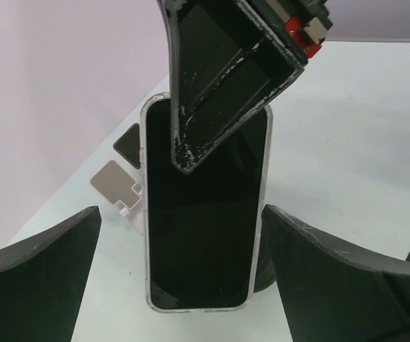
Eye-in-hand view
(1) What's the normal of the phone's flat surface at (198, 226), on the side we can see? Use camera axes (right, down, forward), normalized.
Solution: [0.10, 0.29, -0.95]
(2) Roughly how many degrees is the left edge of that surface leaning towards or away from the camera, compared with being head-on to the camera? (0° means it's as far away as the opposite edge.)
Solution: 5° towards the camera
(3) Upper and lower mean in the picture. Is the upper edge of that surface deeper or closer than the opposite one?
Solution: Closer
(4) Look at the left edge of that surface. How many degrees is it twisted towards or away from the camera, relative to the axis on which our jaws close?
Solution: 2° towards the camera
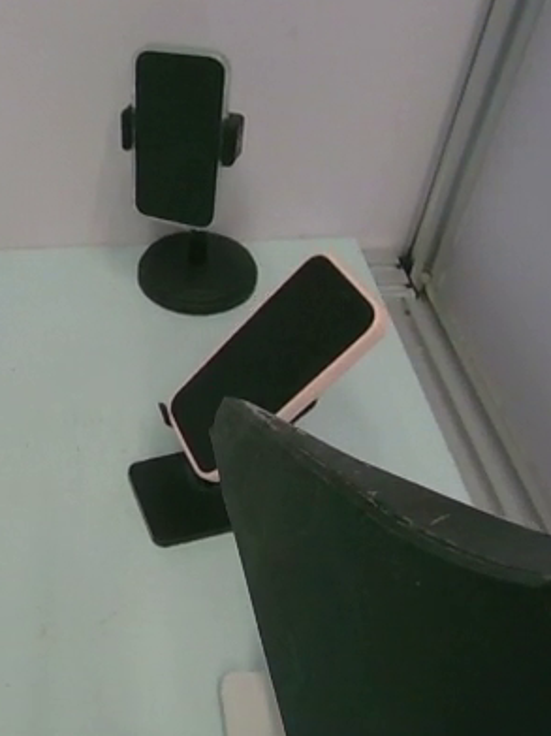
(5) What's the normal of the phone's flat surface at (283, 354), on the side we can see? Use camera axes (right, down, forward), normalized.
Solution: [-0.59, -0.30, -0.75]
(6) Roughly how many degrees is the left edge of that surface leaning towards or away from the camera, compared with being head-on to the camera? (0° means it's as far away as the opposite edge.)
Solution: 38° away from the camera
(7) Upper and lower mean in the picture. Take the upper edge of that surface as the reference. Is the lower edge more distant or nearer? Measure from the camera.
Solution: Nearer
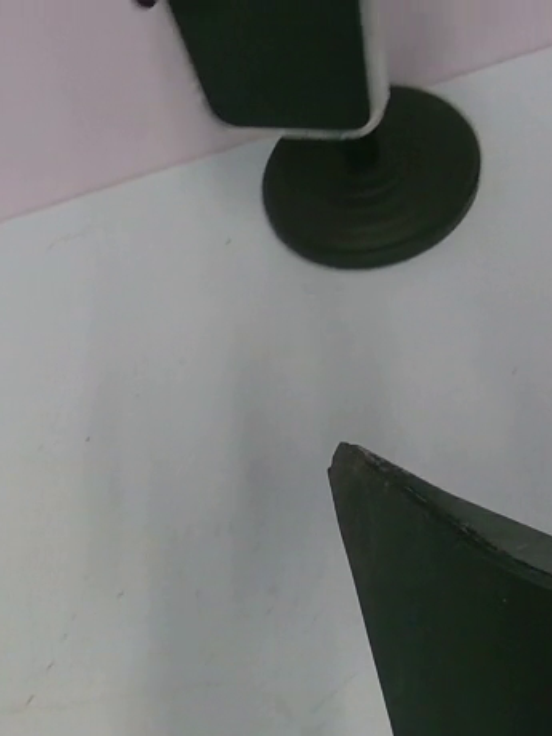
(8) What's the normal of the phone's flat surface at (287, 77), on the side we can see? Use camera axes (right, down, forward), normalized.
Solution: [-0.28, 0.91, -0.29]
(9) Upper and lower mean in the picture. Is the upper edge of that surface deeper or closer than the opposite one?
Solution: Closer
